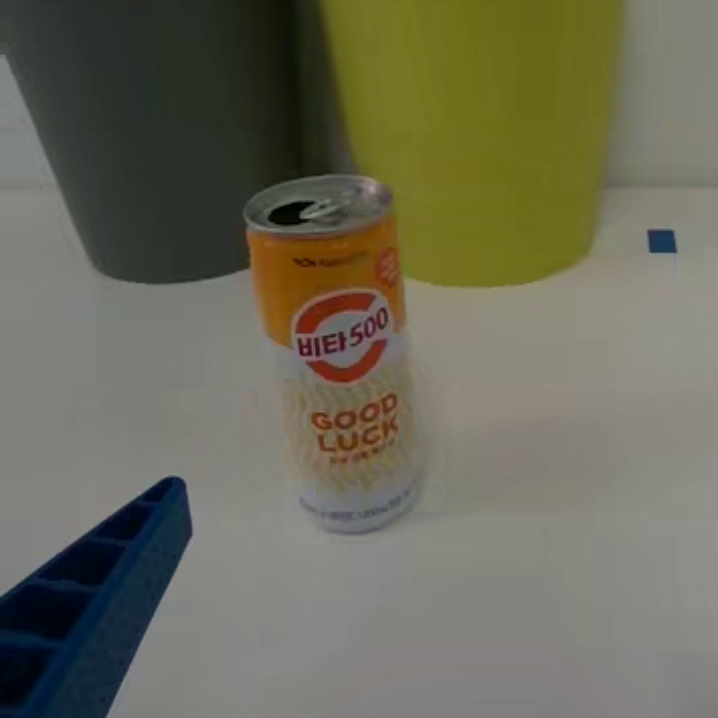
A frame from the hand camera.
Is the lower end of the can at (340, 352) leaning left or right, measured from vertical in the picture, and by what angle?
Right by 9 degrees.

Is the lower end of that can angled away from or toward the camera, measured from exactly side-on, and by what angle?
Away by 32 degrees.

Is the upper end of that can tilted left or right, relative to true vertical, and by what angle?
Left by 2 degrees.

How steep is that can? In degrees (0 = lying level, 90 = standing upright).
88 degrees.

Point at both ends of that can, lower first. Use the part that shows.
(370, 530) and (312, 178)

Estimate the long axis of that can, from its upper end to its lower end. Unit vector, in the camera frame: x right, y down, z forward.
x=0.14, y=0.85, z=0.51

